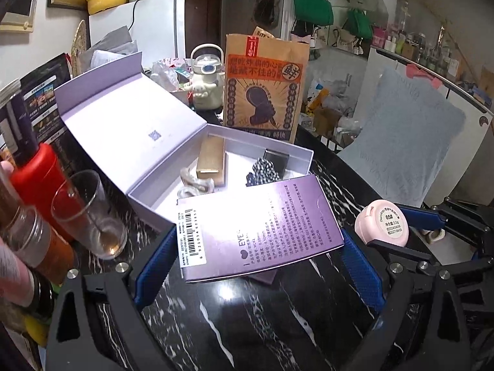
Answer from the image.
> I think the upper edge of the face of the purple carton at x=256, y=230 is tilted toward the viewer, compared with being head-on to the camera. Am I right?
No
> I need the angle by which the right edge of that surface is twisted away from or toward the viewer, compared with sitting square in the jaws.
Away by 1 degree
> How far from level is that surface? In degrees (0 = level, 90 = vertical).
15 degrees
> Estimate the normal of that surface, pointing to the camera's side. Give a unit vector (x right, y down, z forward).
x=-0.01, y=-0.49, z=-0.87
